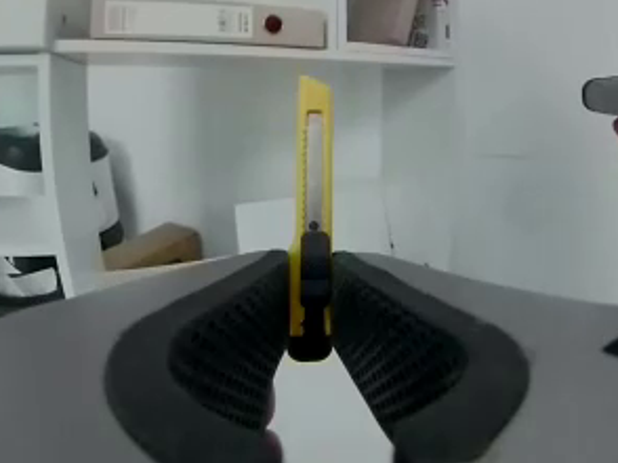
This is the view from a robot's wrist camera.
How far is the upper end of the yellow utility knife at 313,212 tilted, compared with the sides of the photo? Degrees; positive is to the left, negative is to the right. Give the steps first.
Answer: Ends: upper 316,77; lower 309,361
Result: -1
